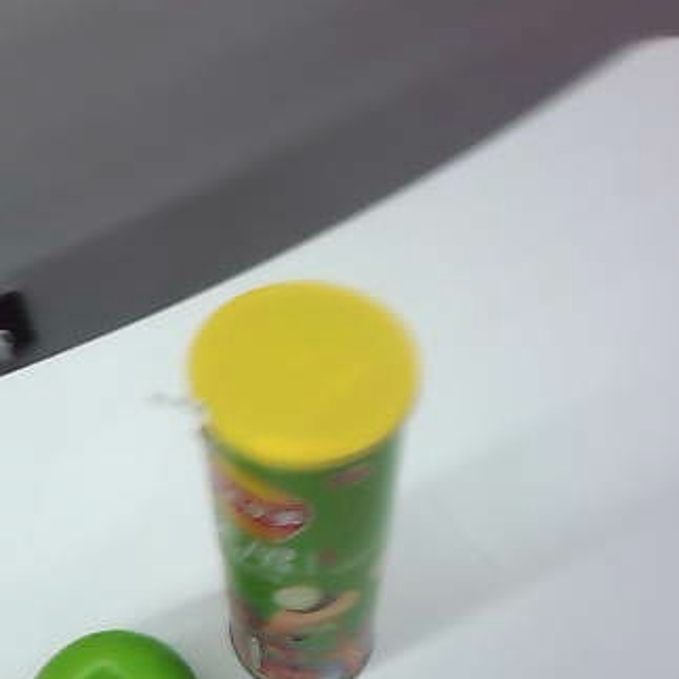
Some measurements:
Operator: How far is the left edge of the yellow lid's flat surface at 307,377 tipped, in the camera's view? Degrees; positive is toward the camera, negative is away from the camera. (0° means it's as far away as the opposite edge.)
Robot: 0
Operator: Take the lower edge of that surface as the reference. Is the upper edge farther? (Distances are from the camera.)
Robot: yes
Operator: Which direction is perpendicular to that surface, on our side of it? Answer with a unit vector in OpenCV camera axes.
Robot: x=0.02, y=-0.63, z=-0.78
